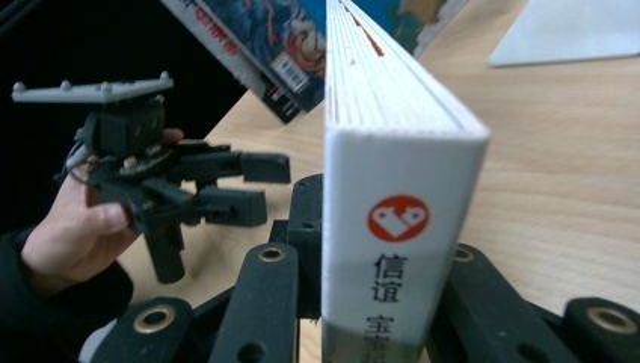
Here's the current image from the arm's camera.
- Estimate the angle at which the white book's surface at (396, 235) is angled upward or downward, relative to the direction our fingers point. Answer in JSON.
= {"direction": "down", "degrees": 15}
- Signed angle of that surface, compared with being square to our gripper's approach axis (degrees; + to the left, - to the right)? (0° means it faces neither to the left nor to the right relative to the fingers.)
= 4
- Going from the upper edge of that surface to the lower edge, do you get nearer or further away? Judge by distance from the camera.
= Further away.
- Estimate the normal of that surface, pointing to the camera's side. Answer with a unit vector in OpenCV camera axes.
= x=-0.07, y=0.55, z=-0.83
